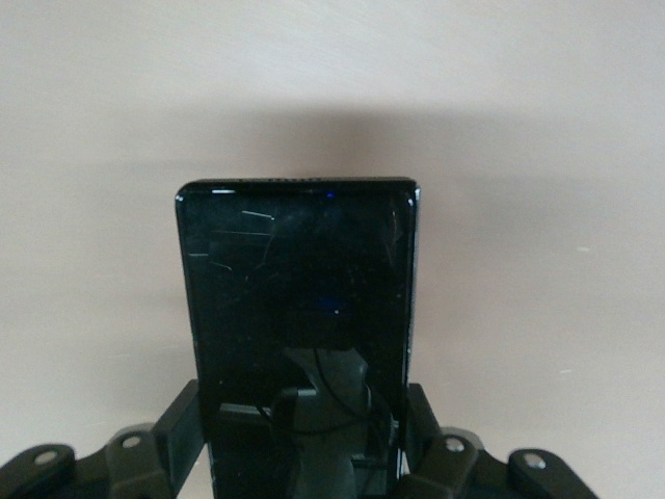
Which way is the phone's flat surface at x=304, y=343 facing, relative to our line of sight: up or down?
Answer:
Down
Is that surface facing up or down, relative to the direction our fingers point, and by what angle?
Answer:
10 deg down
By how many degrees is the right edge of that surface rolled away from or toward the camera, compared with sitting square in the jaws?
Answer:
2 deg toward
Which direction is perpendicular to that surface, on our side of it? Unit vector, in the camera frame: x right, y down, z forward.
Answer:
(-0.04, 0.29, -0.96)
